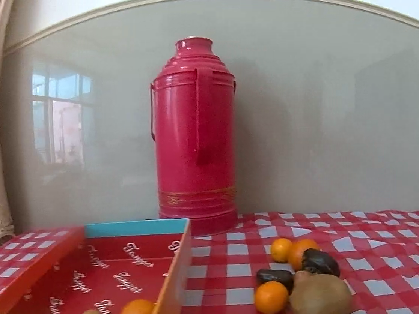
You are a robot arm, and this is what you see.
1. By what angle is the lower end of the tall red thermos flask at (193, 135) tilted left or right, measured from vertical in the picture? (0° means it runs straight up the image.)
3 degrees right
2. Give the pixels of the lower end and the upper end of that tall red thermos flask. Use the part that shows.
(201, 235) and (190, 37)
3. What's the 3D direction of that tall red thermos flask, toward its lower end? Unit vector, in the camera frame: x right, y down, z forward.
(0.07, 0.99, 0.08)
